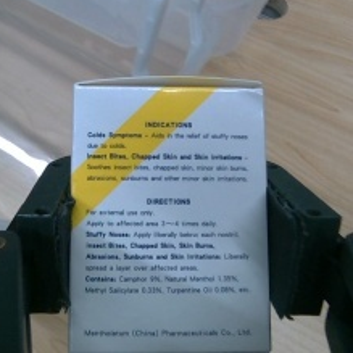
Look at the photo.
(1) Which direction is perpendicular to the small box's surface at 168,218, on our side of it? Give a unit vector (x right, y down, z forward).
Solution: [0.11, -0.10, -0.99]
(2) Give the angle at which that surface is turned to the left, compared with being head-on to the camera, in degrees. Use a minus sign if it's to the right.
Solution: -5
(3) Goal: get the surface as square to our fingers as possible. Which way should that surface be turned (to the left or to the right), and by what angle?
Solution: turn it right by 2 degrees
